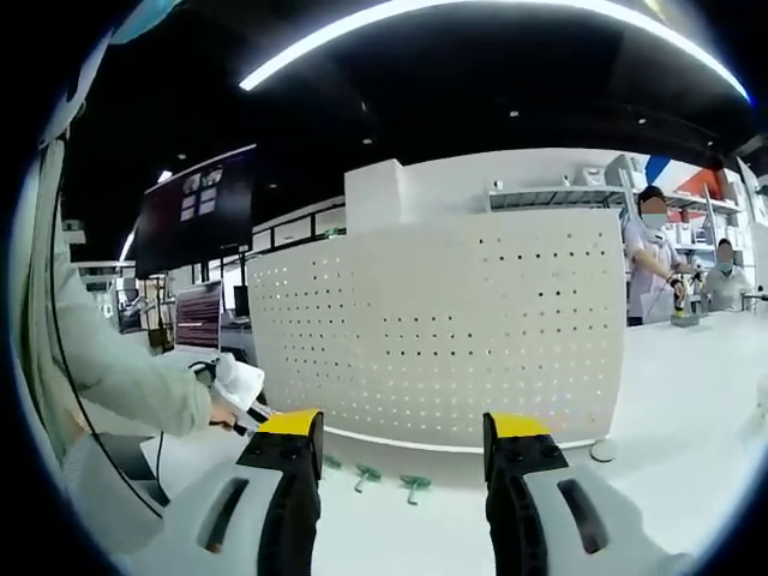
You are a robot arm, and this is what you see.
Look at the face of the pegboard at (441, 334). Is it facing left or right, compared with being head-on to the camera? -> left
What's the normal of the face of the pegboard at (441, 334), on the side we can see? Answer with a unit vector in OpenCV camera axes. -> (-0.41, 0.05, -0.91)
